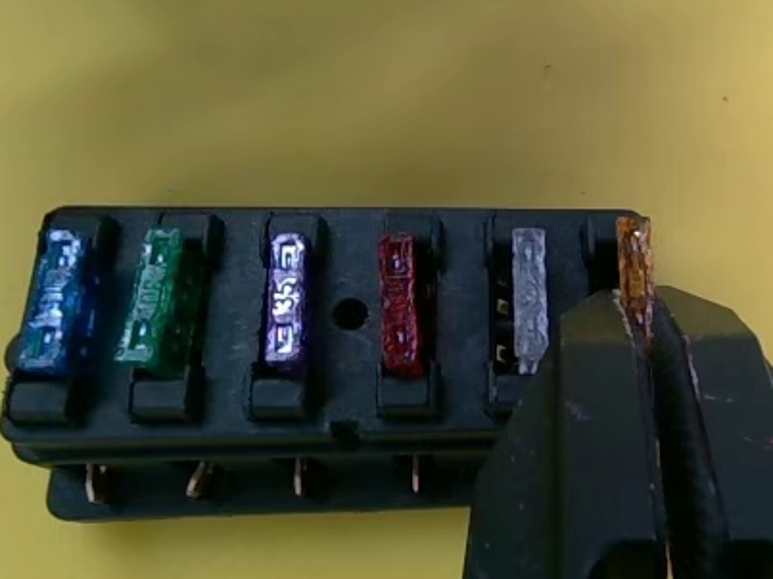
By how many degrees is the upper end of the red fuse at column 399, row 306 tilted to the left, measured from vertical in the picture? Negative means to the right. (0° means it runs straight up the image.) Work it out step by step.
Ends: upper column 394, row 234; lower column 404, row 378
Result: 4
